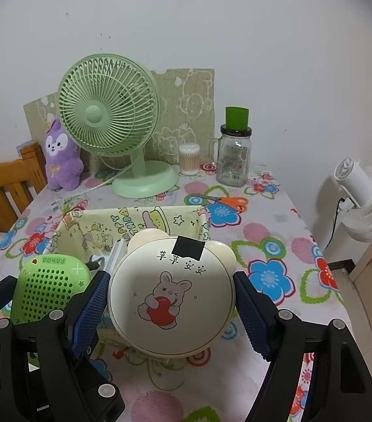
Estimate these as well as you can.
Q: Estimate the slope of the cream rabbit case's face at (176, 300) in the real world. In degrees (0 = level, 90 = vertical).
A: 16 deg
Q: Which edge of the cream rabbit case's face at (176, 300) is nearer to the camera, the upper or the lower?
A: lower
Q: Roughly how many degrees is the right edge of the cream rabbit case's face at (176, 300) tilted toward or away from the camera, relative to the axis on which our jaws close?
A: toward by 4 deg
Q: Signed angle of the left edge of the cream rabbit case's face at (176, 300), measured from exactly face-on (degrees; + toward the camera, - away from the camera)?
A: -3
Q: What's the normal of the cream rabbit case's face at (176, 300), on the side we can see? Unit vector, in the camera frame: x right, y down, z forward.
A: x=-0.01, y=-0.58, z=-0.81
